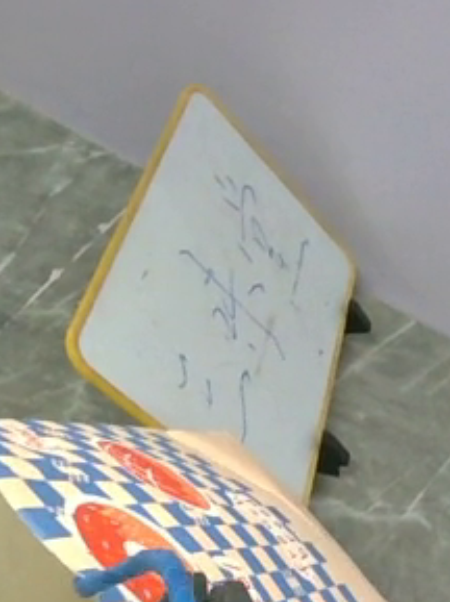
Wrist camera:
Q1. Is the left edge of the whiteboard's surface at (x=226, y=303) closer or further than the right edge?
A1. closer

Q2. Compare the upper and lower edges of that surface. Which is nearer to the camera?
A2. the lower edge

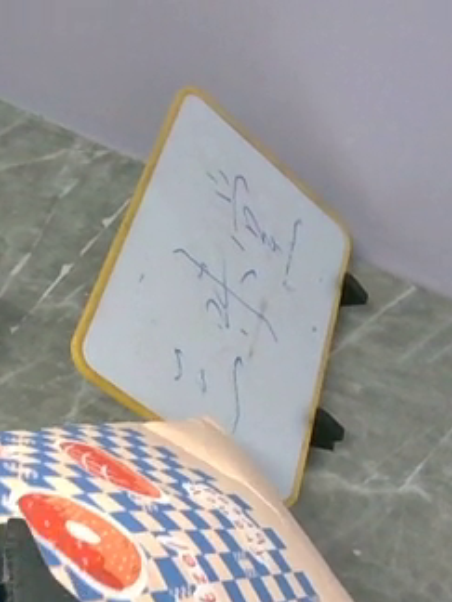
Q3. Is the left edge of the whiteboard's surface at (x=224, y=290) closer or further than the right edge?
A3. closer

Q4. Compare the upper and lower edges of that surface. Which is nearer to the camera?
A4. the lower edge

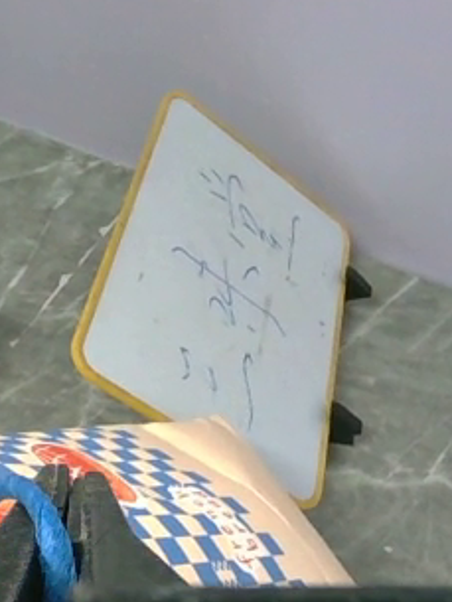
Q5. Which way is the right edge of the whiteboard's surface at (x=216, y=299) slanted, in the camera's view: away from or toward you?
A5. away from me

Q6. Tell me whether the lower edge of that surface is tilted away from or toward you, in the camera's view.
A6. toward me

